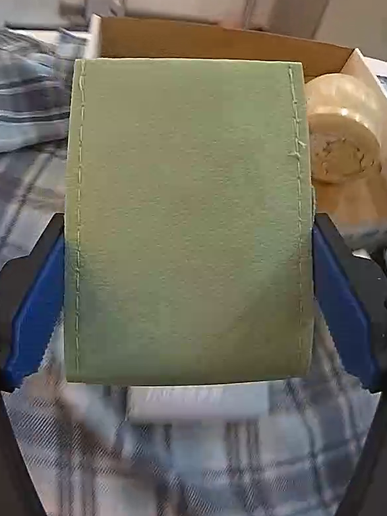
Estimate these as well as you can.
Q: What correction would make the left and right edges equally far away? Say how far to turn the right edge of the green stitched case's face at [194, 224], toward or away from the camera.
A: turn it 4° toward the camera
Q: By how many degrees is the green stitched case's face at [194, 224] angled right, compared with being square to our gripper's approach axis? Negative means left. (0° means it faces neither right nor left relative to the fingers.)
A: 3
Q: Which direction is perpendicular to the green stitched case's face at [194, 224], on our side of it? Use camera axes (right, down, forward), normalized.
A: (0.06, 0.05, -1.00)
